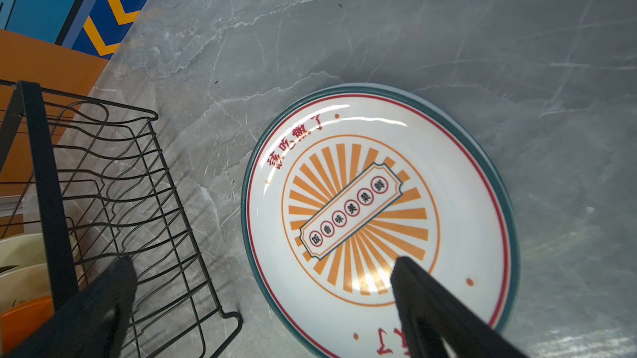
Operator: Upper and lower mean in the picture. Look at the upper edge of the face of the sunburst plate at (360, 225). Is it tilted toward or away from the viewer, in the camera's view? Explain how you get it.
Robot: Normal (right, down, forward): (-0.41, 0.10, -0.91)
Result: Toward the viewer.
